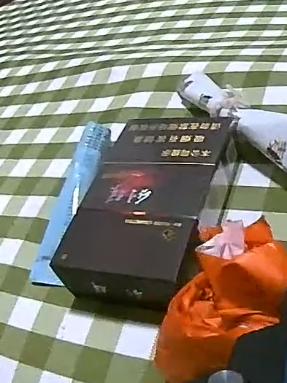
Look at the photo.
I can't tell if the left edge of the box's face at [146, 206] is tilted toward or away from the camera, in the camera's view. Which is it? Away
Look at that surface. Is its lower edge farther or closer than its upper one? Closer
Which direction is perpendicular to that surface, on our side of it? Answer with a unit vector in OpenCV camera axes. x=-0.32, y=-0.68, z=-0.66
